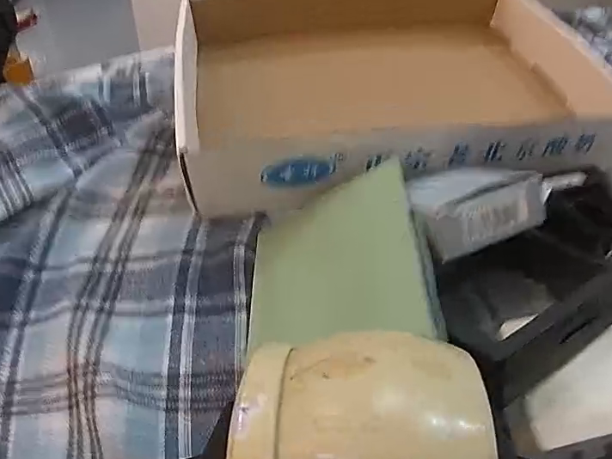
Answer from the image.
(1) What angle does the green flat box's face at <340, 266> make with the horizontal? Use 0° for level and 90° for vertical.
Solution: 34 deg
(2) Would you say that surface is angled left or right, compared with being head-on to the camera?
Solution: Left
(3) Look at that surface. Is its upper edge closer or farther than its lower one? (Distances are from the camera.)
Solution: Farther
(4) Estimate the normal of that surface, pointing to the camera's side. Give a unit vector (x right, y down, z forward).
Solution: [-0.57, -0.65, -0.49]
